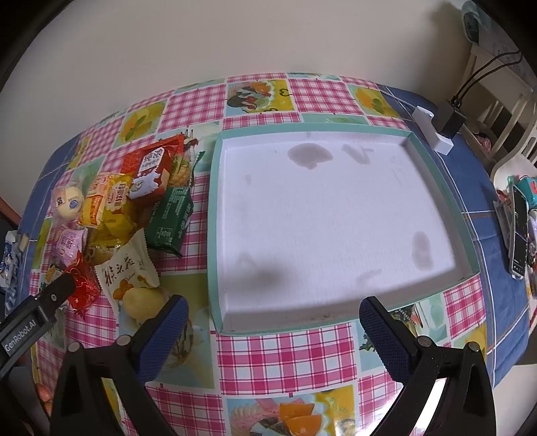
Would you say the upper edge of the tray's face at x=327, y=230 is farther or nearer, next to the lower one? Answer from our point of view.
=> farther
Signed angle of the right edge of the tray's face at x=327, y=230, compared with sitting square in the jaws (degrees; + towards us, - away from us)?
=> 2
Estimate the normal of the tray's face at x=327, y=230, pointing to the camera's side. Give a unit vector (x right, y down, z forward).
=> x=-0.04, y=-0.48, z=-0.88
